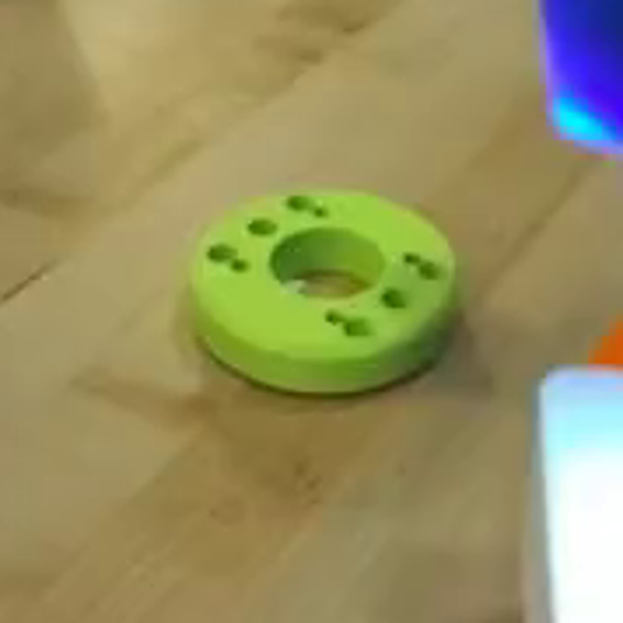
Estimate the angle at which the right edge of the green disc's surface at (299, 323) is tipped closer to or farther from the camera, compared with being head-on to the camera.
0 deg
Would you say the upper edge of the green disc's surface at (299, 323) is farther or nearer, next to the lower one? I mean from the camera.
Farther
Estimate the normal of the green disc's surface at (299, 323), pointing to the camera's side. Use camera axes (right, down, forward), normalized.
[0.01, -0.76, -0.65]
